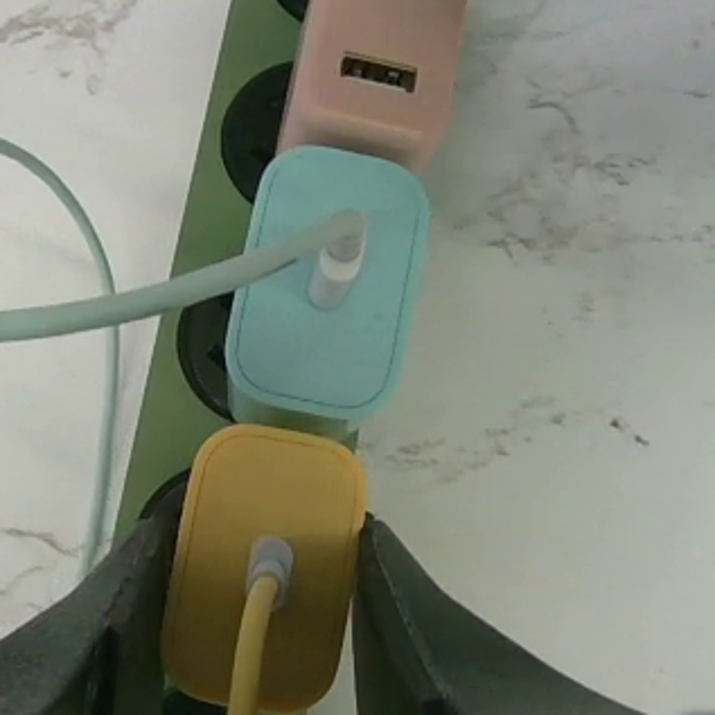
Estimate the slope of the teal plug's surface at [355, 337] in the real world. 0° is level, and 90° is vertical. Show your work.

Normal (right, down, forward): [0.05, -0.26, -0.96]
Up: [-0.24, -0.27, -0.93]
Result: 17 degrees

